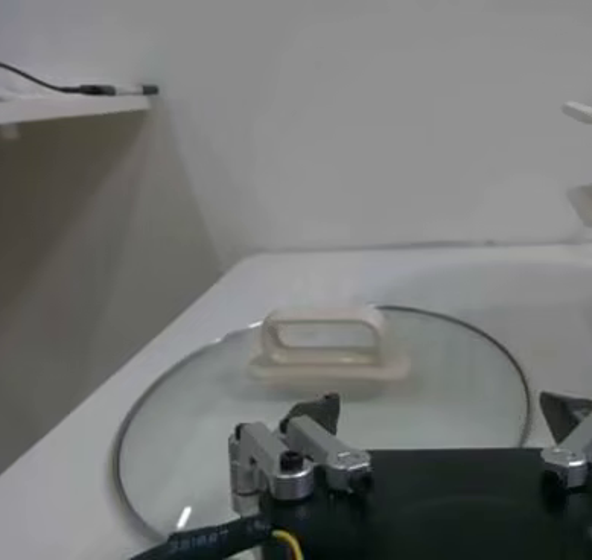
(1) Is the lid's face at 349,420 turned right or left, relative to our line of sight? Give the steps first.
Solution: Normal (right, down, forward): [-0.15, -0.92, -0.37]
Result: Left
